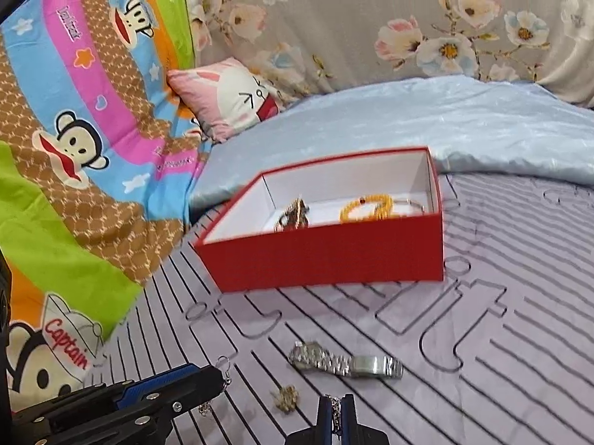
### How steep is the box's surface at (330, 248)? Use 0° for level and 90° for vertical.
89 degrees

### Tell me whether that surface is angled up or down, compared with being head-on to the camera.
down

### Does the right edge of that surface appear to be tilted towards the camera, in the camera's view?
yes

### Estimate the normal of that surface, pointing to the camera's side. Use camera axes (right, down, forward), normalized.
[-0.27, 0.55, -0.79]

